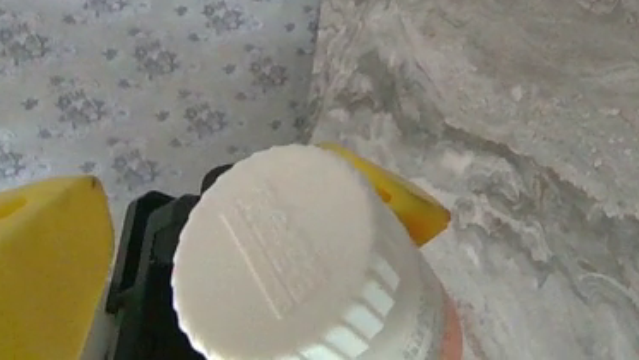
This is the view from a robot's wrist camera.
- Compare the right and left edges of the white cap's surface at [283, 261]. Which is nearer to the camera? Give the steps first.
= Normal (right, down, forward): [-0.27, -0.38, -0.88]
Result: The right edge.
